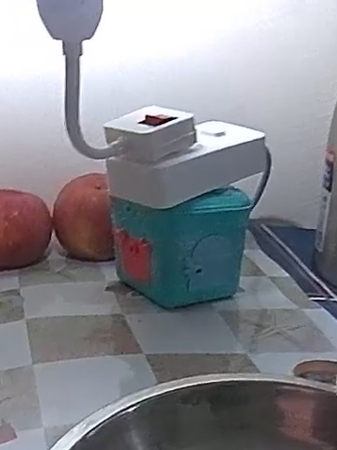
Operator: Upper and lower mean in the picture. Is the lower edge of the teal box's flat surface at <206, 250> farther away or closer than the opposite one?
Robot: Farther away.
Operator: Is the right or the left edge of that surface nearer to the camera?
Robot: Left.
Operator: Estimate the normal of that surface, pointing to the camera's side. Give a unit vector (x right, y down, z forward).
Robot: (0.56, 0.34, -0.75)
